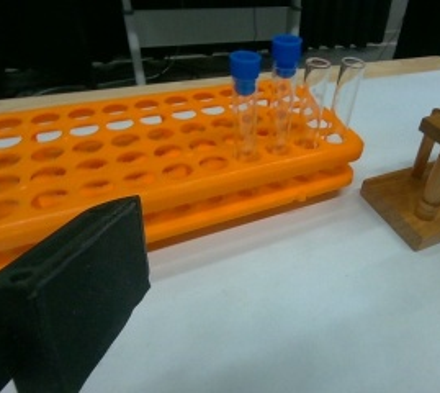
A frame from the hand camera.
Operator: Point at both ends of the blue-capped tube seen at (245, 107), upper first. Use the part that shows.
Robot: (243, 51) and (247, 159)
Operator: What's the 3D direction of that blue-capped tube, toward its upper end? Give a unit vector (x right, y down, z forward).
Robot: (-0.08, -0.72, -0.69)
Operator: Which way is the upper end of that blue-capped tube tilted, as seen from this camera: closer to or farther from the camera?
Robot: closer
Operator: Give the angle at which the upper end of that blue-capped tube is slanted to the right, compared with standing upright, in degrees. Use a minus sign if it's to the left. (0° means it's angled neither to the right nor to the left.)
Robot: -2
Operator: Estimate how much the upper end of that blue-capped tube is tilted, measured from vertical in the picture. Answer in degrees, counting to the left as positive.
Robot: 2
